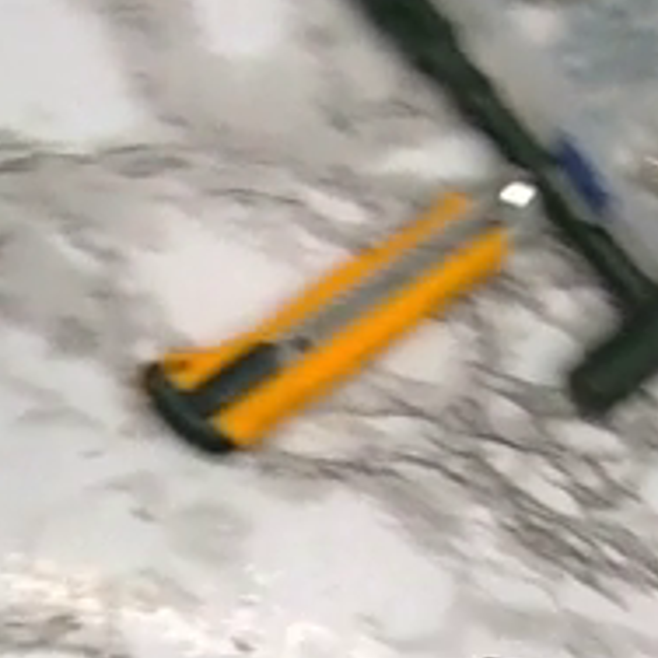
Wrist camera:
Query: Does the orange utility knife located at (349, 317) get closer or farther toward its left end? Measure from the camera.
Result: closer
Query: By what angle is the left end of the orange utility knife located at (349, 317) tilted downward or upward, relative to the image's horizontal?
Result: 34 degrees downward
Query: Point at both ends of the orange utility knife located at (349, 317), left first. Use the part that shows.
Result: (173, 437) and (535, 191)
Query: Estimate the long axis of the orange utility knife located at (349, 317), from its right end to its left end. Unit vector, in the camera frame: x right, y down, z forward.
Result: (-0.82, 0.53, -0.23)
